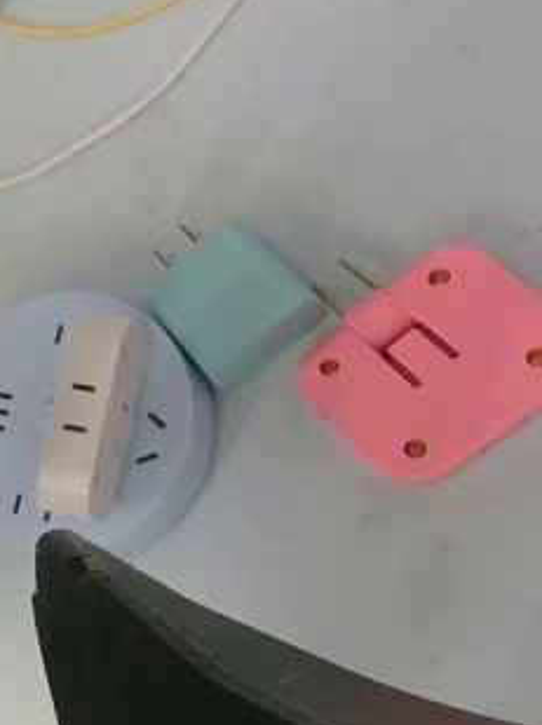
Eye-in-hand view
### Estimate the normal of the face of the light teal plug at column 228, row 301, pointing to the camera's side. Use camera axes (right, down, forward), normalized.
x=-0.26, y=-0.22, z=-0.94

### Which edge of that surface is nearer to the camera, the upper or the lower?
lower

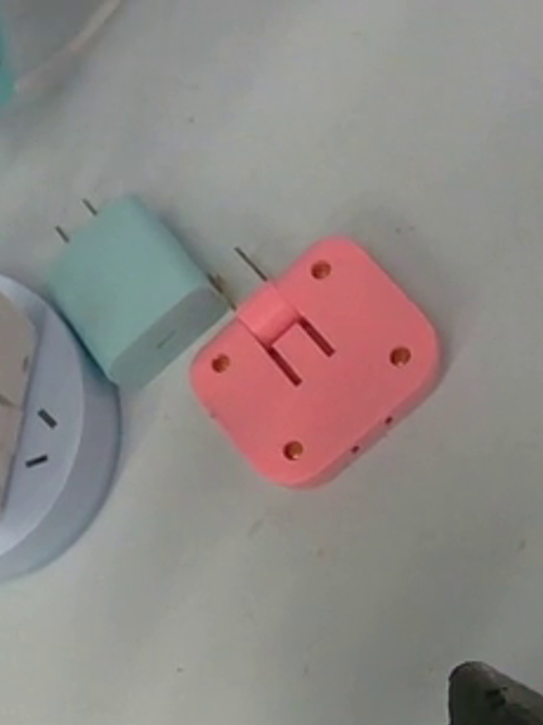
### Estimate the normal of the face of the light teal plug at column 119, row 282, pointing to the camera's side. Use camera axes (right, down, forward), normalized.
x=-0.29, y=-0.27, z=-0.92

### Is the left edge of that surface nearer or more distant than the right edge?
more distant

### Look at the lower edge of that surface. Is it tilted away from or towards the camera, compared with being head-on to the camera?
towards

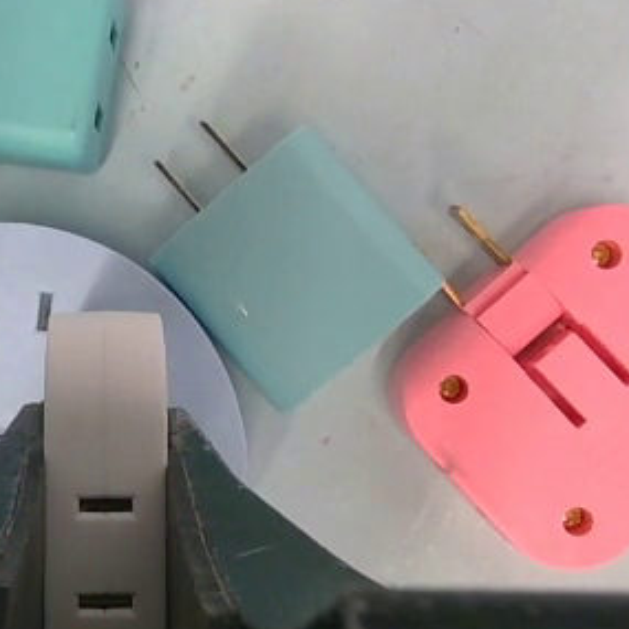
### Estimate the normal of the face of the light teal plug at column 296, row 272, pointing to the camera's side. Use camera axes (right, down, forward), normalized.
x=0.09, y=0.01, z=-1.00

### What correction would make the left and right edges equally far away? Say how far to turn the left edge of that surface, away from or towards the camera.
turn it away from the camera by 4°

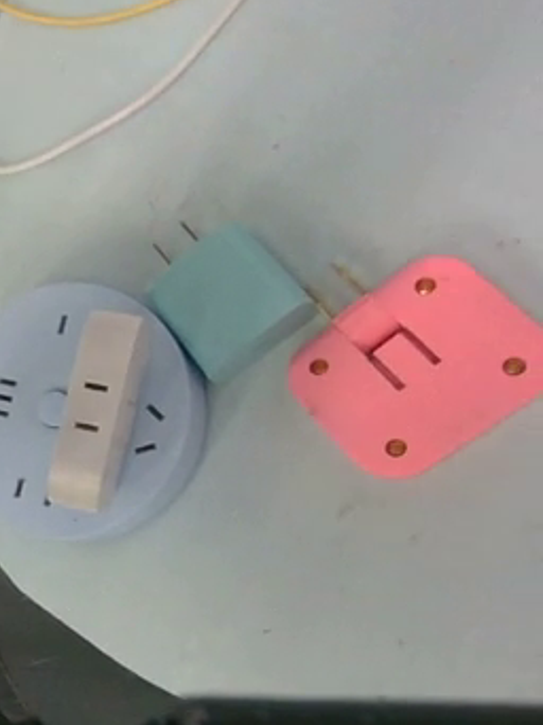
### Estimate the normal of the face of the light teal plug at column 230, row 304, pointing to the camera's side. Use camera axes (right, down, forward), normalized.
x=-0.18, y=-0.17, z=-0.97

